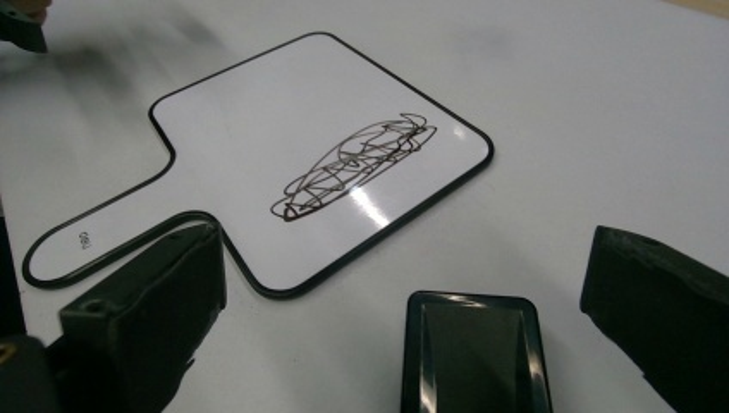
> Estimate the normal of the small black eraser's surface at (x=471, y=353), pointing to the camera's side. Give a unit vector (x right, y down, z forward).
x=-0.06, y=-0.60, z=-0.80
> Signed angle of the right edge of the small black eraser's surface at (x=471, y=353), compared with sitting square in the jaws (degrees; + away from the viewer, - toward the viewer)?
-4
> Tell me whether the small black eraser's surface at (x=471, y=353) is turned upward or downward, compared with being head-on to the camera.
Upward.
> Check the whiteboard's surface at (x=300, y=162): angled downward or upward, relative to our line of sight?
Upward.
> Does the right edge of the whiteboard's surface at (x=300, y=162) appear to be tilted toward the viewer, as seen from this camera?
Yes.
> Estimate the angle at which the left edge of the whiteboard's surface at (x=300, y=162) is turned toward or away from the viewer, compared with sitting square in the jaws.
Away from the viewer by 5 degrees.
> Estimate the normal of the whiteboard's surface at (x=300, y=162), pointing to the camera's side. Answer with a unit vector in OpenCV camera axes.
x=-0.08, y=-0.61, z=-0.79
